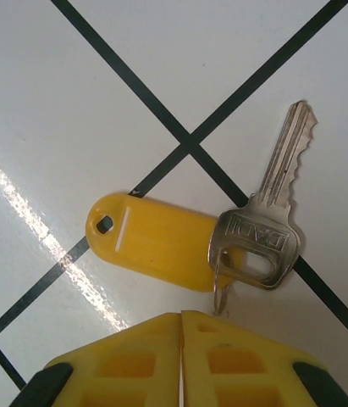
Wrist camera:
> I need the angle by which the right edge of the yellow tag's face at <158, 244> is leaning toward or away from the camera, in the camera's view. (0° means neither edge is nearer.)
toward by 15°
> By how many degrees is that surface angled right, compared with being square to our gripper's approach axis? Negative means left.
-13
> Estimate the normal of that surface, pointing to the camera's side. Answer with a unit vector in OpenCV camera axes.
(-0.22, 0.05, -0.97)
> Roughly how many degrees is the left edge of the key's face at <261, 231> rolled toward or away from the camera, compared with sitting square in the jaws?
away by 7°
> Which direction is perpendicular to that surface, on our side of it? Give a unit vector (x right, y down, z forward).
(-0.13, -0.01, -0.99)
